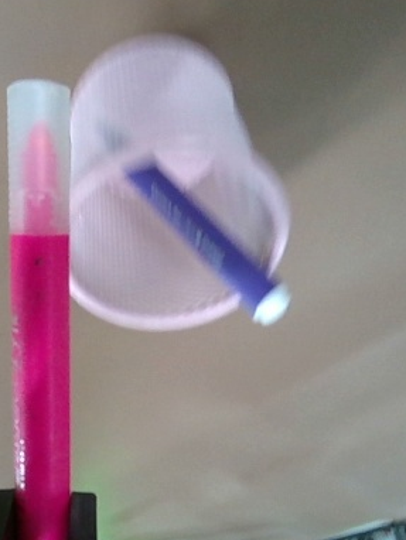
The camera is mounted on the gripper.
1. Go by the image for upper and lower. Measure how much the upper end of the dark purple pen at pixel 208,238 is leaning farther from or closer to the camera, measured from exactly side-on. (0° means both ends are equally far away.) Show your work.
Ends: upper 133,164; lower 283,315
Axis, lower to upper (right, down, forward): [-0.69, -0.72, 0.03]
Result: 4 deg farther.
